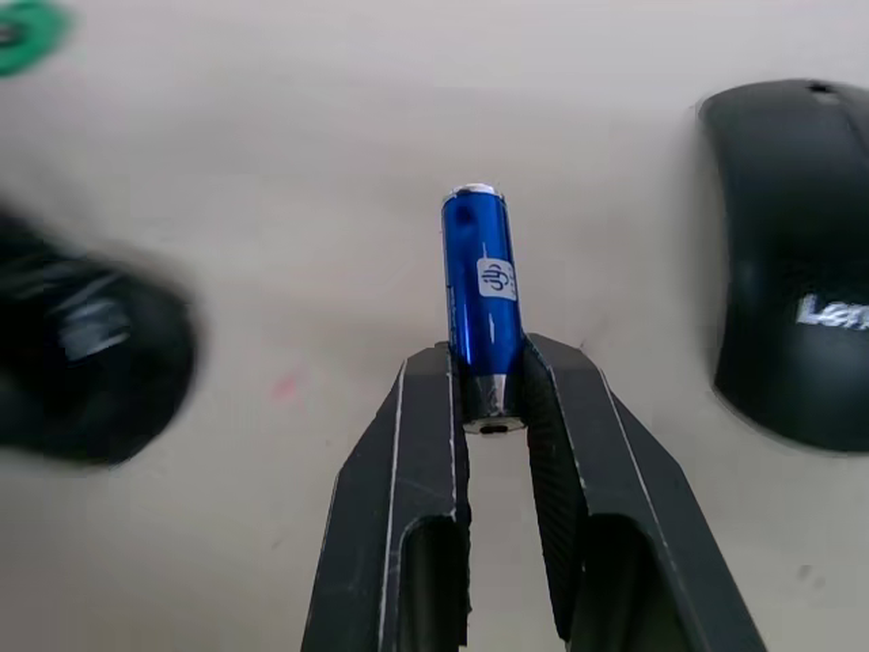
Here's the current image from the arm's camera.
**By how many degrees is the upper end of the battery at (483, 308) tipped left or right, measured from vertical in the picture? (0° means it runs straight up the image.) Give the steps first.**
Ends: upper (470, 184); lower (495, 432)
Result: Left by 6 degrees

